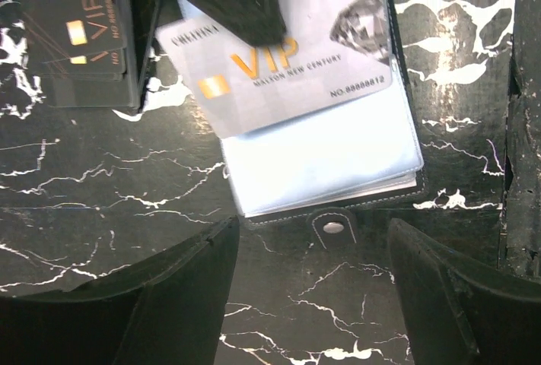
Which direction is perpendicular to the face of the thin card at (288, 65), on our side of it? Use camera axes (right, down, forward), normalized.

x=0.01, y=0.65, z=-0.76

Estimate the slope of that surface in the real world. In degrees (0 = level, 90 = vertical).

33 degrees.

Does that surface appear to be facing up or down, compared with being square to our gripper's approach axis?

Up.

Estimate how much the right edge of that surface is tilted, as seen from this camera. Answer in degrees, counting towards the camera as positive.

-3

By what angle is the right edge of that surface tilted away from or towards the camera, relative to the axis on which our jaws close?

7 degrees away.

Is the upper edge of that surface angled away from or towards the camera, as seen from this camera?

Towards.

